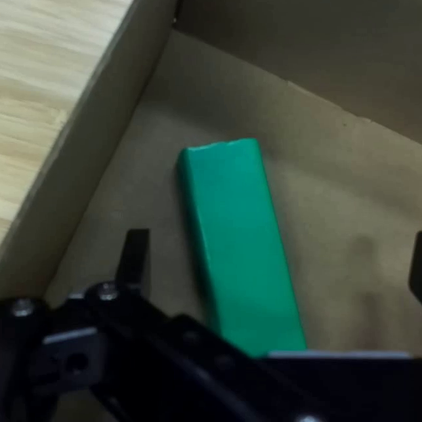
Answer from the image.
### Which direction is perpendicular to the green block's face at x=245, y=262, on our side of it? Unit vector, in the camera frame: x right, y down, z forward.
x=0.20, y=-0.13, z=-0.97

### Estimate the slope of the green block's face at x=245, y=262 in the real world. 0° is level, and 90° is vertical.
2 degrees.

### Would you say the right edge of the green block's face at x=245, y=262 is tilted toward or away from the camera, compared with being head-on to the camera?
Away from the camera.

